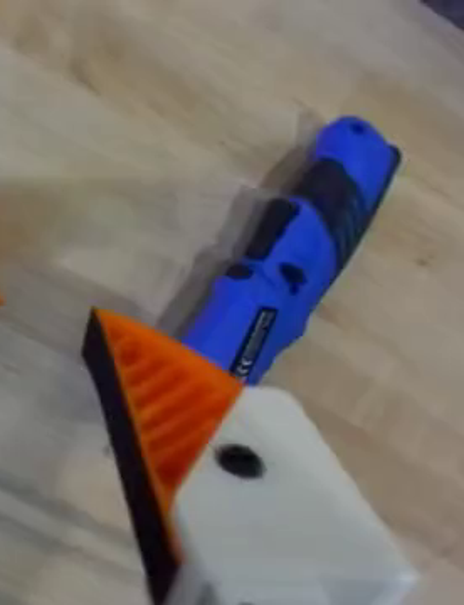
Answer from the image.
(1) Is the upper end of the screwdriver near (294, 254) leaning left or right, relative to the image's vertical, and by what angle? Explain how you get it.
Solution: Ends: upper (381, 126); lower (218, 367)
Result: Right by 34°.
